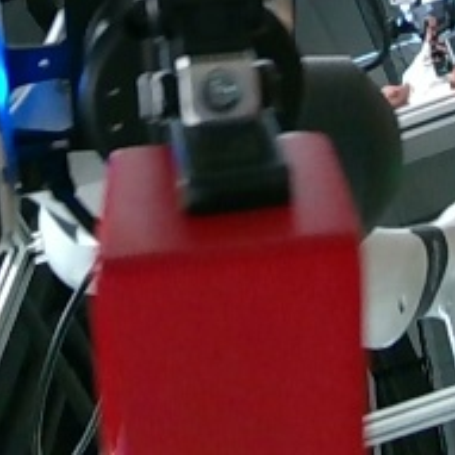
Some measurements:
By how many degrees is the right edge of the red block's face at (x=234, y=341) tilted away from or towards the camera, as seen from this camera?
3 degrees away from the camera
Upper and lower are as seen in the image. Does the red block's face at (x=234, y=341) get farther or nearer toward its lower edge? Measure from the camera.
farther
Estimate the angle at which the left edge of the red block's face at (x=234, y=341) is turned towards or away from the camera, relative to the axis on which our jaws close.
7 degrees towards the camera
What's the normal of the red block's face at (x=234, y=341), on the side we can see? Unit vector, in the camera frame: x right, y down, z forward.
(0.03, 0.42, -0.91)
